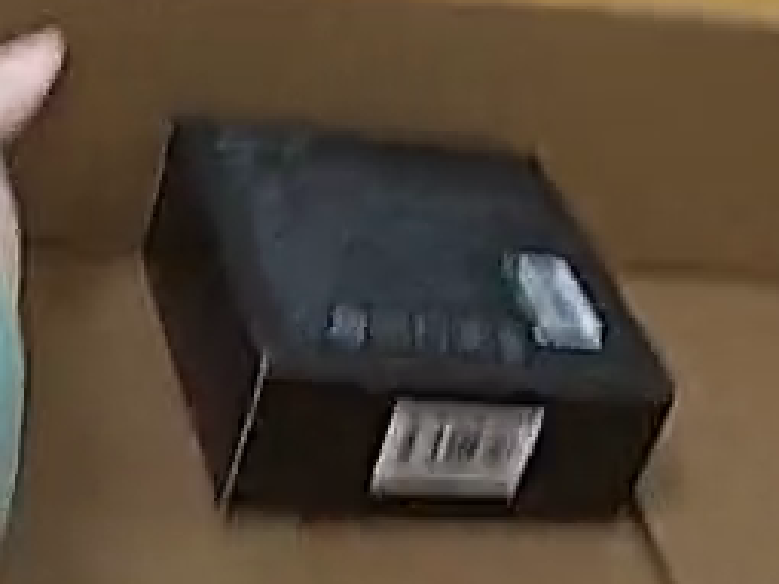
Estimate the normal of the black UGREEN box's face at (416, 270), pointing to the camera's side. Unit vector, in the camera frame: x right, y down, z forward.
x=0.26, y=-0.80, z=-0.54
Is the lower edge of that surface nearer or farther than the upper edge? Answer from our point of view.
Nearer.
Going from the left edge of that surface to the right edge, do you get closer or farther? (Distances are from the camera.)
Farther.
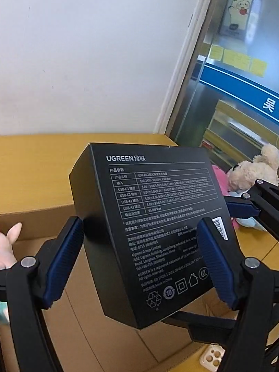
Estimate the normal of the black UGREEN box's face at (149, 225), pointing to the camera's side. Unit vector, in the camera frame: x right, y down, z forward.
x=0.48, y=-0.31, z=-0.82
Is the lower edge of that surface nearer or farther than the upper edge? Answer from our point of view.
Nearer.
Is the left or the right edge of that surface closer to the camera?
Left.
